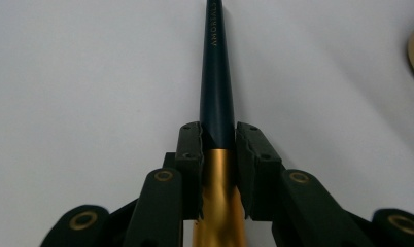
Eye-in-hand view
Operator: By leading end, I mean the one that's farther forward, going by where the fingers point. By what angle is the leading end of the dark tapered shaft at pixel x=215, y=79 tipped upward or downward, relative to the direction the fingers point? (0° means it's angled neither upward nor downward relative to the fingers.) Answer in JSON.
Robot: {"direction": "up", "degrees": 50}
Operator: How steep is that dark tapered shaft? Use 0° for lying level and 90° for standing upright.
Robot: 9°
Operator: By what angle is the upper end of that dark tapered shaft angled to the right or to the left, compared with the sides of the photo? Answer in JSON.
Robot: {"direction": "left", "degrees": 1}
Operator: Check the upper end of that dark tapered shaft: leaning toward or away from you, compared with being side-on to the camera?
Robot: Away
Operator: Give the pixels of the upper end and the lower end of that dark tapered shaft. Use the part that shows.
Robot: x=214, y=0 and x=216, y=149
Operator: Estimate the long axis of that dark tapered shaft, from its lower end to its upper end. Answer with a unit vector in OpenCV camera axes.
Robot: x=0.00, y=-0.93, z=0.38
